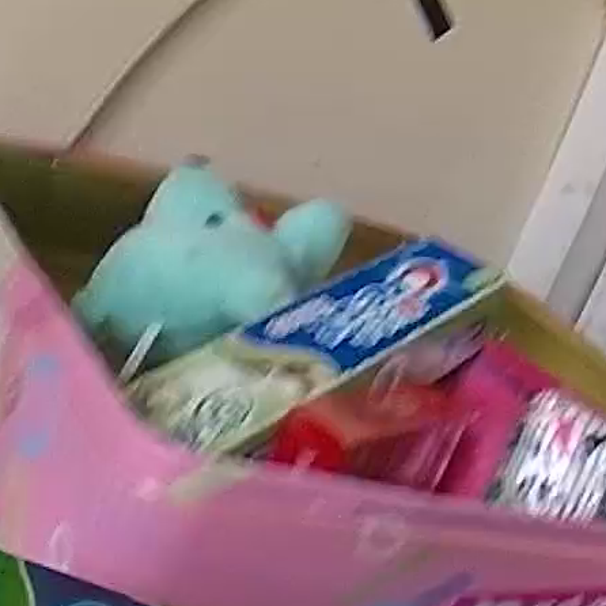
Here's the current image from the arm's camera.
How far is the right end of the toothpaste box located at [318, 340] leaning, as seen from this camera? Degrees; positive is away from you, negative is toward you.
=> 45
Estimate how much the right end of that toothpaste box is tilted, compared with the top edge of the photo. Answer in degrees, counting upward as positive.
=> 28
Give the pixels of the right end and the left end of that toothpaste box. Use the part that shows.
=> [488, 251] and [148, 431]
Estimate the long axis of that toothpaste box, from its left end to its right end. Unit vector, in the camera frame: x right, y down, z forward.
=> x=0.65, y=-0.32, z=0.69
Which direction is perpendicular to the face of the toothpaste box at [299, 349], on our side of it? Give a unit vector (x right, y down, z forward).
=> x=0.15, y=-0.83, z=-0.54
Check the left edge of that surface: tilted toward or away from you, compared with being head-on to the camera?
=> Toward.
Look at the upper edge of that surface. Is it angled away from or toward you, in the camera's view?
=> Away.
